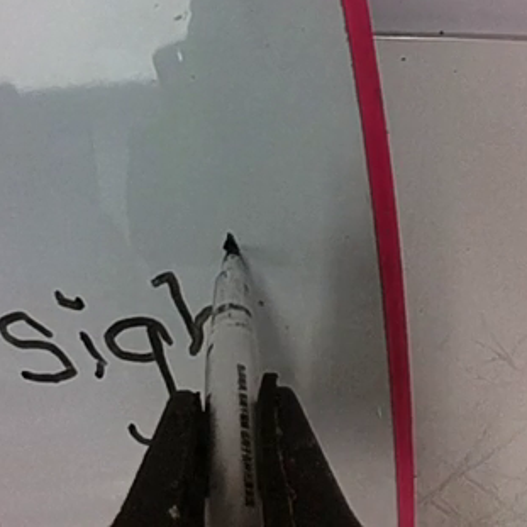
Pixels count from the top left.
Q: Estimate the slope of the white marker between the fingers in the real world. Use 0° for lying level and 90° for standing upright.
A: 29 degrees.
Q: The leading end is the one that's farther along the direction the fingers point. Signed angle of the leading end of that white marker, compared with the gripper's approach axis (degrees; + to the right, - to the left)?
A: 1
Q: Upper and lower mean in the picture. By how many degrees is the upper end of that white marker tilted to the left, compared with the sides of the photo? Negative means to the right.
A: -1
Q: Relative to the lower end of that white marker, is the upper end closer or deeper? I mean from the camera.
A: Deeper.
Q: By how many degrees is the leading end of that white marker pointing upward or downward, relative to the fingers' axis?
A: Down by 15 degrees.
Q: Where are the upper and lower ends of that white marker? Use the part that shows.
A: column 233, row 234 and column 229, row 526
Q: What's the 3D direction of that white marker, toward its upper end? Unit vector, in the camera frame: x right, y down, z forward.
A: [-0.04, -0.42, 0.91]
